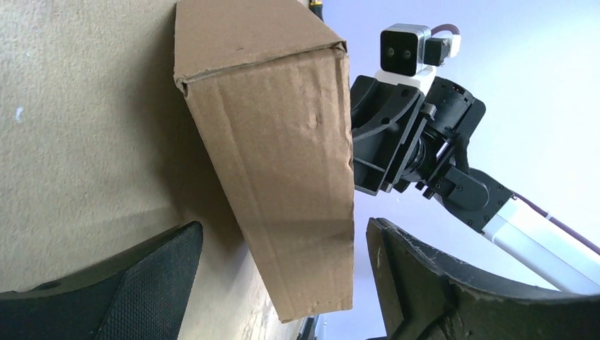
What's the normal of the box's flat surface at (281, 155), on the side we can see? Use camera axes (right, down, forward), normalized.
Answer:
(0.13, 0.62, -0.78)
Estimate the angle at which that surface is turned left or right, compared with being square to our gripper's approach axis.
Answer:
Right by 8 deg.
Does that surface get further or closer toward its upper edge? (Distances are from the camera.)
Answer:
Closer.
